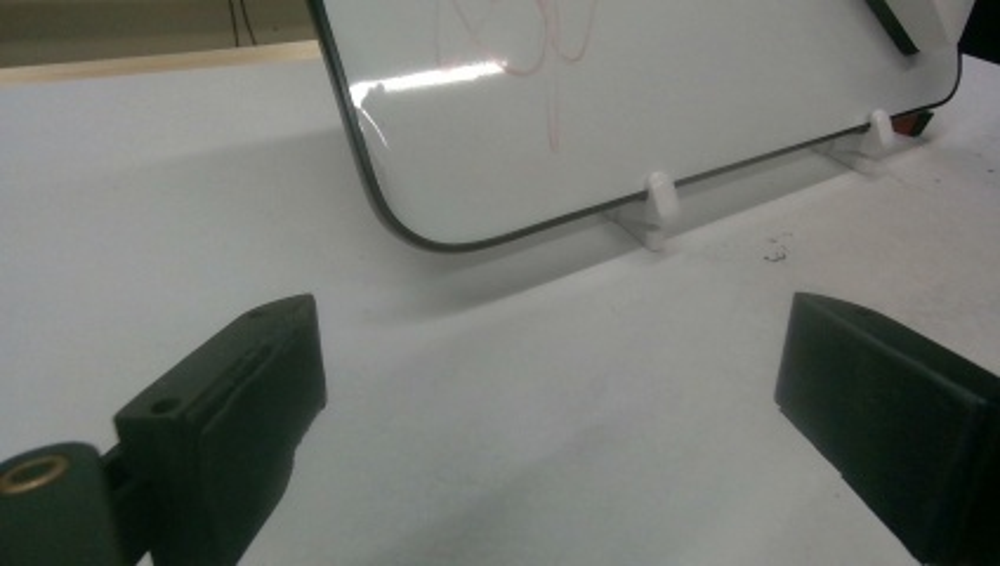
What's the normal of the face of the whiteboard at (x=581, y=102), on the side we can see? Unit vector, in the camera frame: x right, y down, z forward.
(0.42, -0.02, -0.91)
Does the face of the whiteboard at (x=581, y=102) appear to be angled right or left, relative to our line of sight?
right
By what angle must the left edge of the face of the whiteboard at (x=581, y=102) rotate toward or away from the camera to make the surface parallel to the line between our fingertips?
turn it 25° away from the camera
